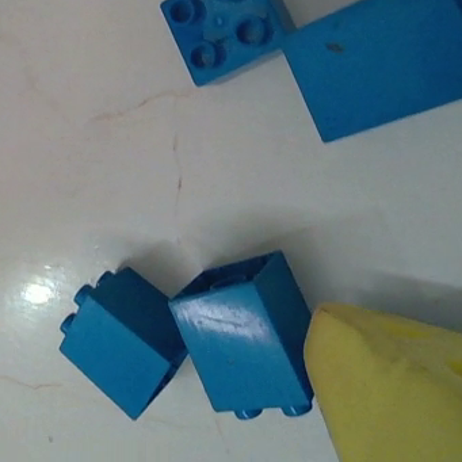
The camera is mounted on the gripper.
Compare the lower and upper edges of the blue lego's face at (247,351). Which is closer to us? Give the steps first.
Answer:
Normal (right, down, forward): x=-0.32, y=0.28, z=-0.90
Result: Upper
